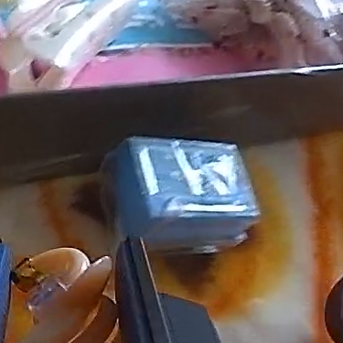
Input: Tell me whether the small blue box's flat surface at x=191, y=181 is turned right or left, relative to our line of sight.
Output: right
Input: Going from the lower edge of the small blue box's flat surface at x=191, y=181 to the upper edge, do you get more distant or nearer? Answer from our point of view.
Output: more distant
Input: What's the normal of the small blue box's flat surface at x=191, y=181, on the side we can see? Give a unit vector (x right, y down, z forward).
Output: [0.48, -0.51, -0.71]
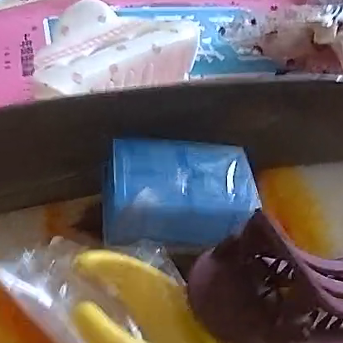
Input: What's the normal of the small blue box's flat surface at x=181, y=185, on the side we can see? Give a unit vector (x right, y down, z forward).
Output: [0.22, -0.64, -0.74]
